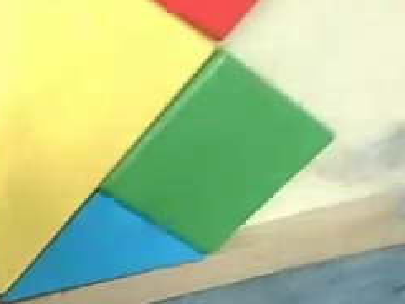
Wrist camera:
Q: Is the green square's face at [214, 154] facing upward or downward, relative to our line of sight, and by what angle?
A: 30° down.
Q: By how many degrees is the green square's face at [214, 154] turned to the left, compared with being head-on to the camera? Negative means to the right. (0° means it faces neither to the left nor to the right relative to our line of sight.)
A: -27
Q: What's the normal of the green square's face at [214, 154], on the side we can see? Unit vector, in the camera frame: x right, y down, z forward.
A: [0.39, 0.46, -0.80]
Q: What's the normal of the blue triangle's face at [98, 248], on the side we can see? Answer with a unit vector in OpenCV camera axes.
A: [0.40, 0.48, -0.78]
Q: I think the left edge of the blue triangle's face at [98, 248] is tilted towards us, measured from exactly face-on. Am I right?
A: Yes.
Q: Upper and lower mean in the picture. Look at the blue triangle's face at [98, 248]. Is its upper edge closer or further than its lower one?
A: Closer.
